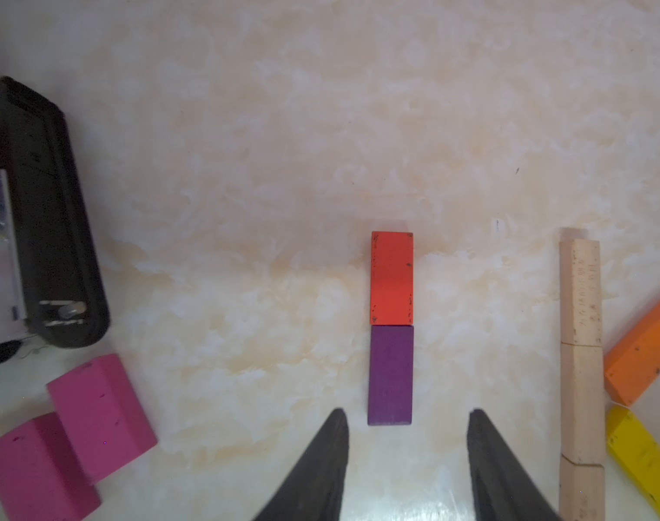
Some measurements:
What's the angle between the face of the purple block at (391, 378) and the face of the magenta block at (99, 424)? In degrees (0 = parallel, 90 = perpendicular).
2 degrees.
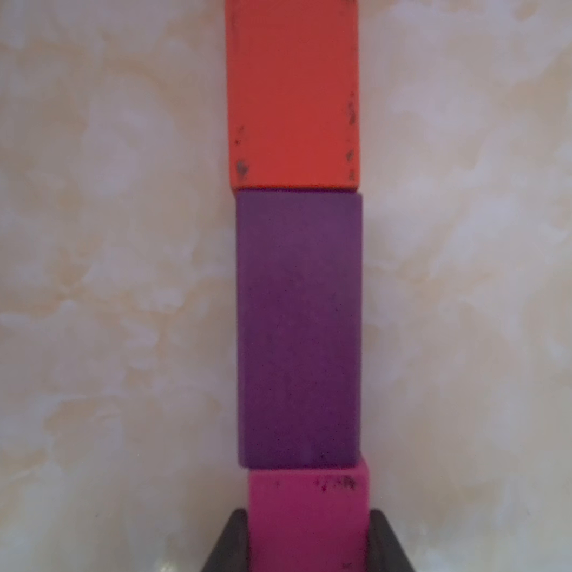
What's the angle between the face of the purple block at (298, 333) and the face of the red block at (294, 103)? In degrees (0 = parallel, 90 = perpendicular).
1 degree.
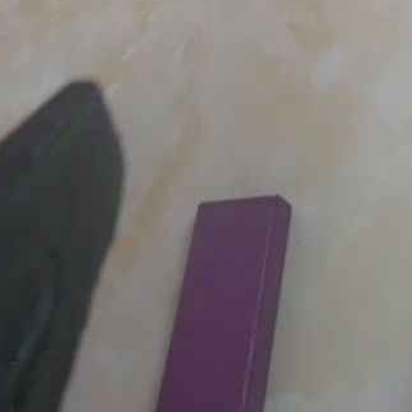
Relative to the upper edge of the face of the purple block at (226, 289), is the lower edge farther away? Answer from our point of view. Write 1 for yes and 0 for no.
0
